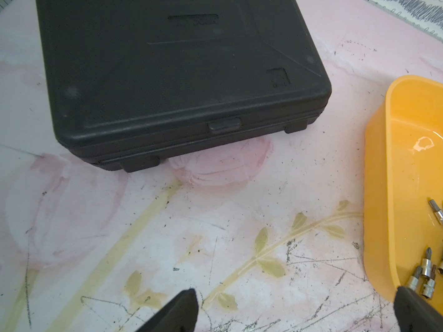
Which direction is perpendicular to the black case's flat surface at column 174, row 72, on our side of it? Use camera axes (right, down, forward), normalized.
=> (-0.08, -0.34, -0.94)
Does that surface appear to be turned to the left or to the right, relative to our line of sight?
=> left
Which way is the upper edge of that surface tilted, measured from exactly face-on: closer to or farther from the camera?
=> farther
